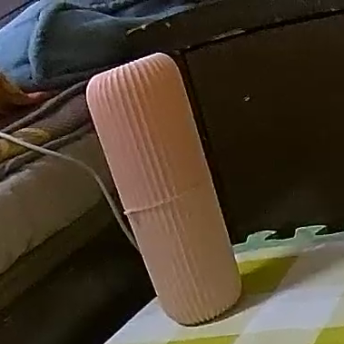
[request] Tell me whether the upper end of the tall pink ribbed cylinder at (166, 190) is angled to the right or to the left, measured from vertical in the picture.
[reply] To the left
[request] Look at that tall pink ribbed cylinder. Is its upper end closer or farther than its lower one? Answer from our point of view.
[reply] Closer
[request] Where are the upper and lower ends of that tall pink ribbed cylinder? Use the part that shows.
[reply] (126, 63) and (209, 318)
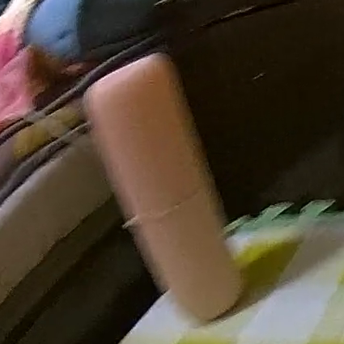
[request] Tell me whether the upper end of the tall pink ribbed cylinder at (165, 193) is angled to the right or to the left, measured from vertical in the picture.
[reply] To the left
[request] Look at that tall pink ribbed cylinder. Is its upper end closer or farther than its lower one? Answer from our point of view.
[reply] Closer
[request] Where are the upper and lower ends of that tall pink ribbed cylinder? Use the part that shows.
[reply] (121, 67) and (218, 318)
